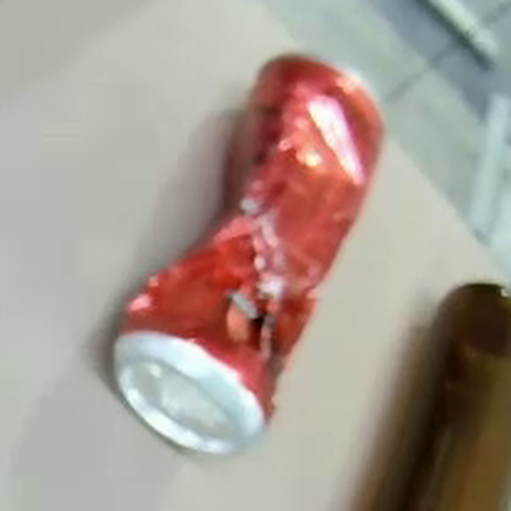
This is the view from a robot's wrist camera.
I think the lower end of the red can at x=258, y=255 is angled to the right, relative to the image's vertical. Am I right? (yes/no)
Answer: no
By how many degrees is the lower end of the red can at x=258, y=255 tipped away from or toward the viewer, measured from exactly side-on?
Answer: 30° toward the viewer
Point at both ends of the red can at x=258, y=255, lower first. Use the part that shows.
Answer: x=159, y=433 and x=344, y=71
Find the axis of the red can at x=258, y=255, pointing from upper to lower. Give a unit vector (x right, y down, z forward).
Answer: [-0.42, 0.77, -0.48]
